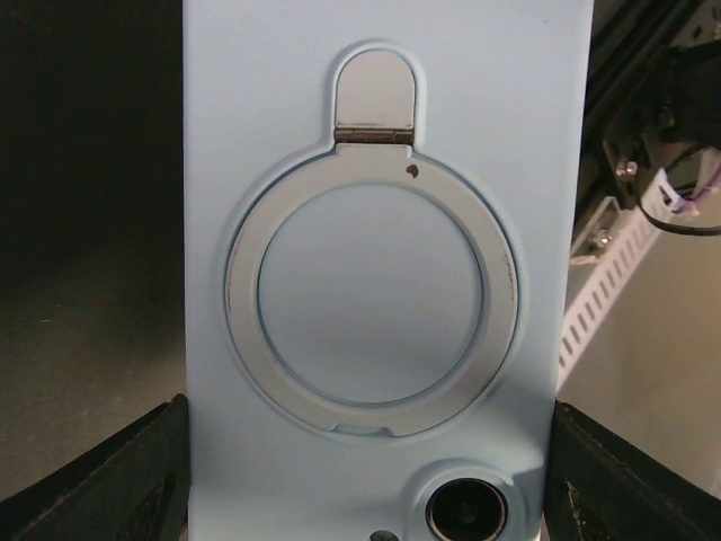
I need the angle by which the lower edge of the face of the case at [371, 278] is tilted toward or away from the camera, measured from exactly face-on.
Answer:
6 degrees away from the camera.
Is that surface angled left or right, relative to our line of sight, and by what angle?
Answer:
1 degree left.
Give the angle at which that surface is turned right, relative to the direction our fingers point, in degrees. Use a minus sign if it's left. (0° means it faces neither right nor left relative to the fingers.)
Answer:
-1
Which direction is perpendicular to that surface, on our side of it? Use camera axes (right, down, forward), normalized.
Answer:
[-0.04, 0.09, -1.00]
